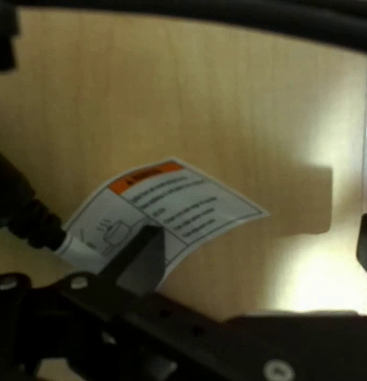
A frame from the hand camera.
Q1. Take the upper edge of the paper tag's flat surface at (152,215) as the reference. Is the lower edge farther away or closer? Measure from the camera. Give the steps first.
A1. Normal (right, down, forward): (0.27, 0.08, -0.96)
Result: farther away

